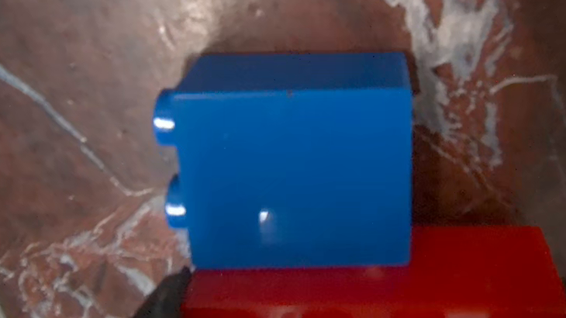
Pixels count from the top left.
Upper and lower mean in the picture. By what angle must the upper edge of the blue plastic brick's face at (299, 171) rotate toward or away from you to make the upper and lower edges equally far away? turn it 32 degrees away from me
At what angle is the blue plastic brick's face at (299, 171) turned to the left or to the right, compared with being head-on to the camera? 7 degrees to the left
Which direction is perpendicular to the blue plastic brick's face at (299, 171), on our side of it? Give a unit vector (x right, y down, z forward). x=-0.14, y=0.51, z=-0.85
